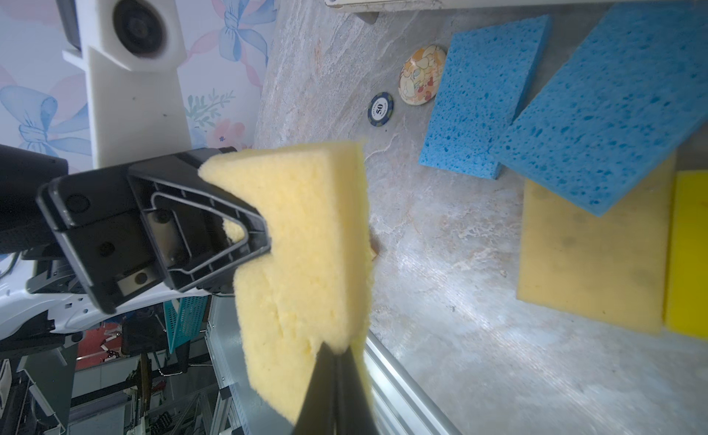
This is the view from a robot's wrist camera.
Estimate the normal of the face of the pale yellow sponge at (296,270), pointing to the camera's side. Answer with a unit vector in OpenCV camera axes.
[-0.50, 0.18, -0.85]

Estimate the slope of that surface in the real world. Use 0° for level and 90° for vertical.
17 degrees

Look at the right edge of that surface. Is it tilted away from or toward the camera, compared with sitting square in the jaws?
Toward

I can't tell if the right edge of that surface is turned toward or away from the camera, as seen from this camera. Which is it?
Toward

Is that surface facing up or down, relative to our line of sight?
Down

